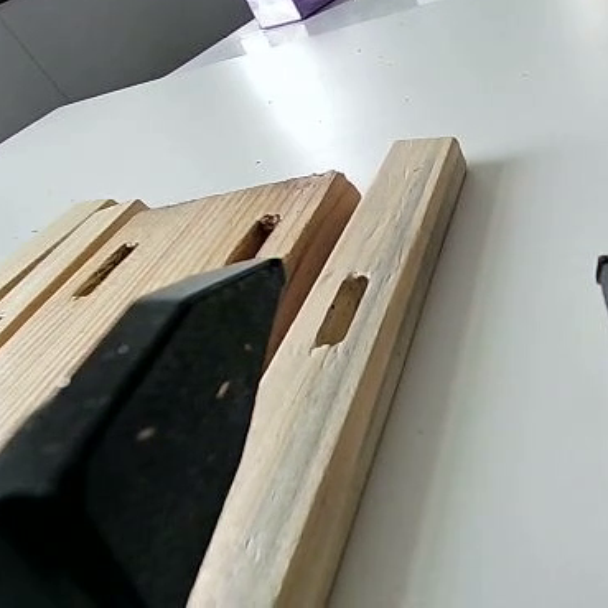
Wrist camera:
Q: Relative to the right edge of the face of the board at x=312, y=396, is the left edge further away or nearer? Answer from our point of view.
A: further away
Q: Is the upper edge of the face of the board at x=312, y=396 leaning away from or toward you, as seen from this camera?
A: away
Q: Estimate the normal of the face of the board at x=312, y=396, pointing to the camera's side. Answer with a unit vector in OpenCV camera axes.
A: [-0.45, -0.66, -0.60]
